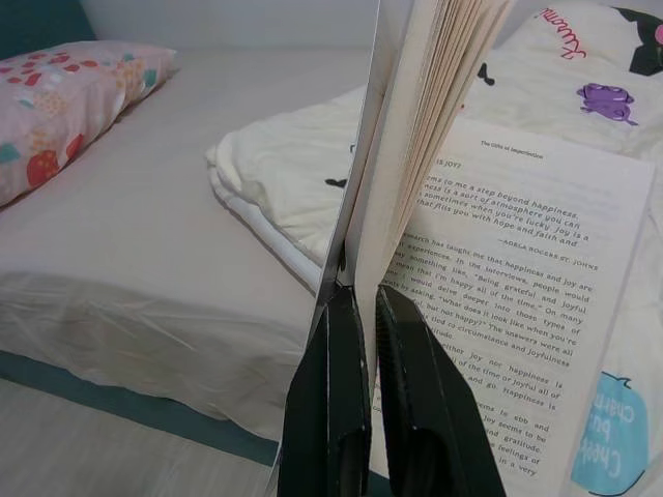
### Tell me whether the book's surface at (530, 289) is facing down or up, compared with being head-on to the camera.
up

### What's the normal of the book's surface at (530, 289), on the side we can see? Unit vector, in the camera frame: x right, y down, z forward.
(-0.03, -0.30, -0.95)

